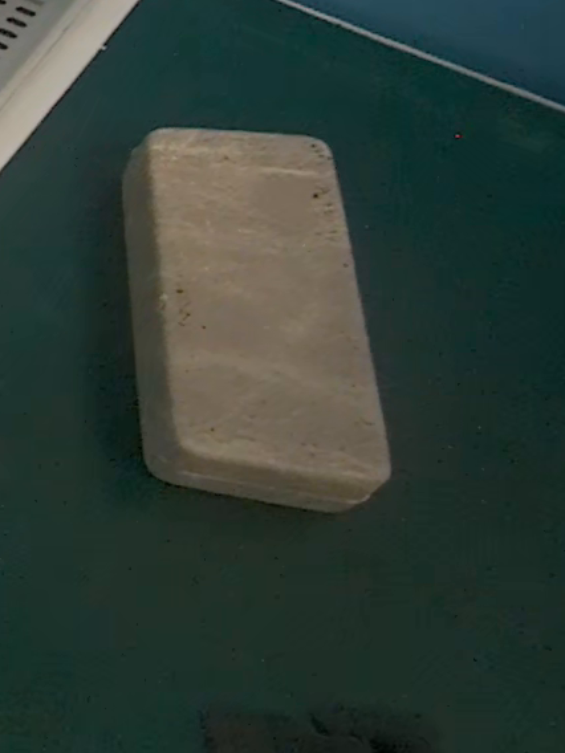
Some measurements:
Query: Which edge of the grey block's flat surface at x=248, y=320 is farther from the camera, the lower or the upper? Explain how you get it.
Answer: Normal (right, down, forward): x=0.41, y=-0.45, z=-0.79
Result: upper
